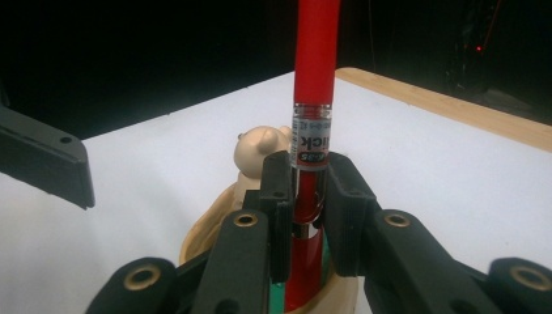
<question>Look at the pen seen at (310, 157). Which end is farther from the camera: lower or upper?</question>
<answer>lower</answer>
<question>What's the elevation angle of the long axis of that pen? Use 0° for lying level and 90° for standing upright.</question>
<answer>71°</answer>
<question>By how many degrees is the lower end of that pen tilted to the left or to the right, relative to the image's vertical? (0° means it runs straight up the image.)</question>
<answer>3° left</answer>
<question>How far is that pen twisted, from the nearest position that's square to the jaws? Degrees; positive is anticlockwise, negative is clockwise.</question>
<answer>0</answer>
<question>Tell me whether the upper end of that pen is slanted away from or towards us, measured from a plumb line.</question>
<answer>away</answer>
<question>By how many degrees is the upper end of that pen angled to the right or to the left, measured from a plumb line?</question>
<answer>3° right</answer>
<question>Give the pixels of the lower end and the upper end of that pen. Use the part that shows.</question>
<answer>(302, 312) and (318, 0)</answer>
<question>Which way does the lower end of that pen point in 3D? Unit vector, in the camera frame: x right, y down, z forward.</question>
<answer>x=-0.01, y=0.95, z=0.30</answer>
